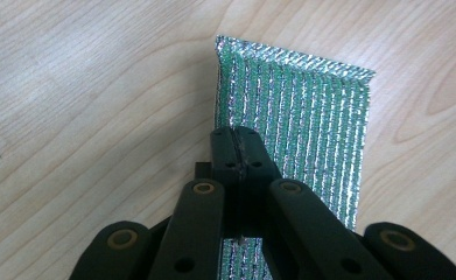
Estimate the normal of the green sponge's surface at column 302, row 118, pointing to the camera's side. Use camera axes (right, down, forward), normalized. x=0.20, y=0.07, z=-0.98
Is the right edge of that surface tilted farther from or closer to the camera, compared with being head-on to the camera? farther
